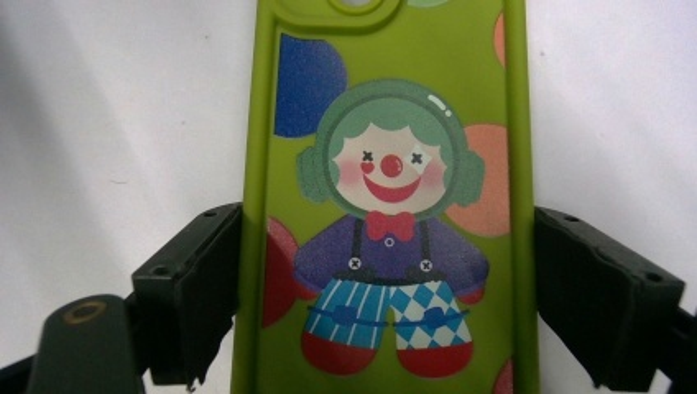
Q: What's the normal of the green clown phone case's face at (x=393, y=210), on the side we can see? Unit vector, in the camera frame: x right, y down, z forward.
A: x=-0.01, y=-0.14, z=-0.99
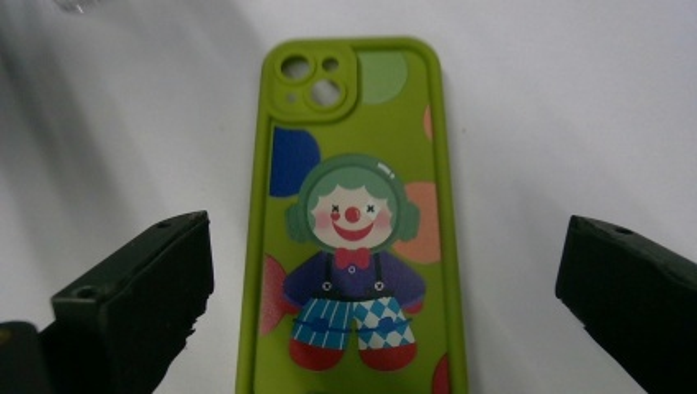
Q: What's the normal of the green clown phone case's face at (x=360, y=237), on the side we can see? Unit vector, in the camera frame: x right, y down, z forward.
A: x=-0.04, y=-0.28, z=-0.96
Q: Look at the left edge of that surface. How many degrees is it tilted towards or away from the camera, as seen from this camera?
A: 1° away from the camera
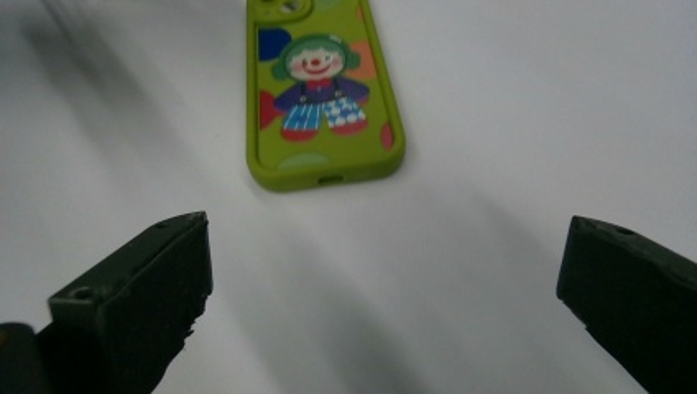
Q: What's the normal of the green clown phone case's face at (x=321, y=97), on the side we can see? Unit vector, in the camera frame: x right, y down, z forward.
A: x=-0.06, y=-0.47, z=-0.88
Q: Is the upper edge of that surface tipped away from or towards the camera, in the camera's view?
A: away from the camera
